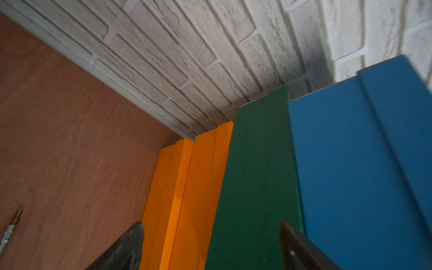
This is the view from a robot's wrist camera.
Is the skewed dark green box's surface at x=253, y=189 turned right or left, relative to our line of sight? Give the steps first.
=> Normal (right, down, forward): (-0.62, -0.55, -0.55)
Result: left
